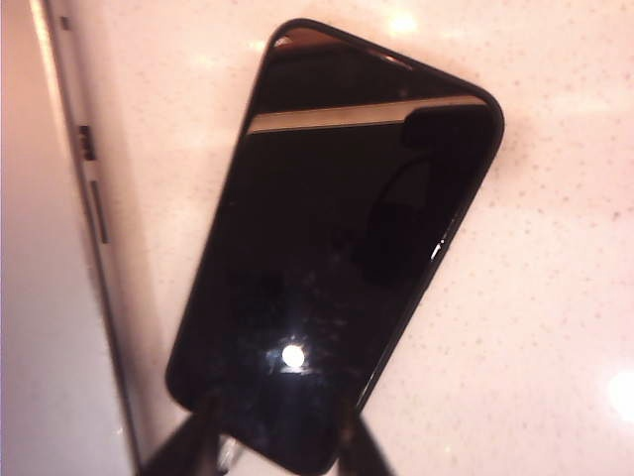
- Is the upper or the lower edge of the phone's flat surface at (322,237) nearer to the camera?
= The upper edge
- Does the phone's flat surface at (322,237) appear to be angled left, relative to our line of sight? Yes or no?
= Yes
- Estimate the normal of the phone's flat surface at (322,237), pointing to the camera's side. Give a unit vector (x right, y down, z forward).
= (-0.32, 0.23, -0.92)
